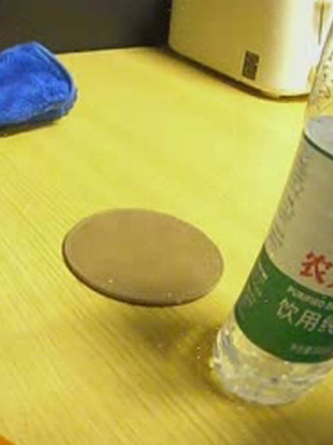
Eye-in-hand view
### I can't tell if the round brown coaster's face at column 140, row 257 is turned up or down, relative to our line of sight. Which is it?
Up.

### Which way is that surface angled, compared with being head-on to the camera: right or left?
Right.

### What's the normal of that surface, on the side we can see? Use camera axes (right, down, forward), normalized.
[0.23, -0.82, -0.52]

